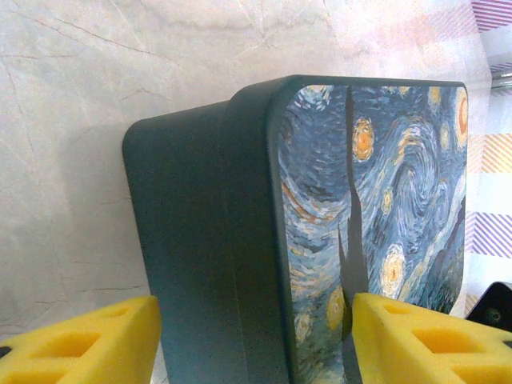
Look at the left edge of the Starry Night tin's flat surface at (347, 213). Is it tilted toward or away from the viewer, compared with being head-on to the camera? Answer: toward
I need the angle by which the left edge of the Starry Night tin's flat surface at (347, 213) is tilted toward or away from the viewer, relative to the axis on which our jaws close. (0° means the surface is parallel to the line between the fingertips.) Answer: 44° toward
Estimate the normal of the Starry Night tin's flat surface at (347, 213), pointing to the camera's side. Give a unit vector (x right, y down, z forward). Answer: (0.70, 0.07, -0.71)
